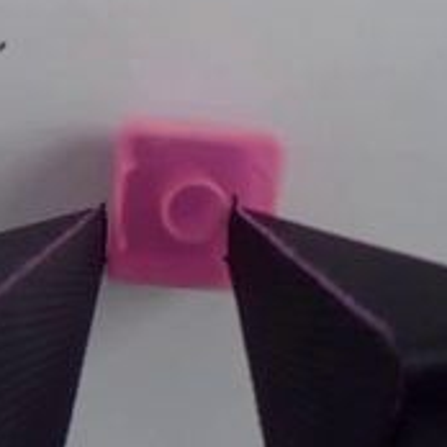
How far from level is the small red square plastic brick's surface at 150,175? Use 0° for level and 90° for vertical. 4°
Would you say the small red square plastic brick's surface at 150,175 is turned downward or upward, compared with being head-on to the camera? down
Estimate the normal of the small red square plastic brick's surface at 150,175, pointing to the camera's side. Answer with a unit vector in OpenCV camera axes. (0.11, 0.32, -0.94)
